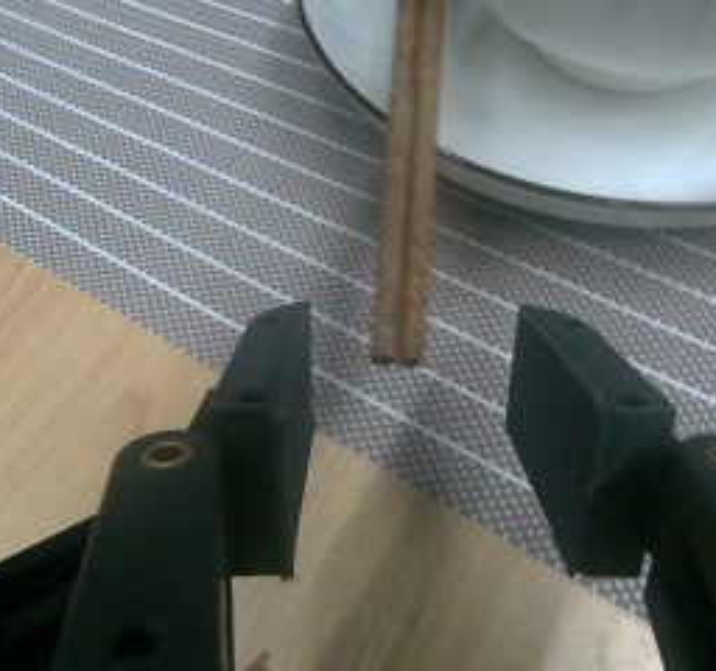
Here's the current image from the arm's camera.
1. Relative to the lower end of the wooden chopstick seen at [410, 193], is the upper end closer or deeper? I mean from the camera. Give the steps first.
Ends: upper [421, 0]; lower [400, 363]
Axis, lower to upper (right, down, forward): [0.08, -0.95, 0.31]
Result: deeper
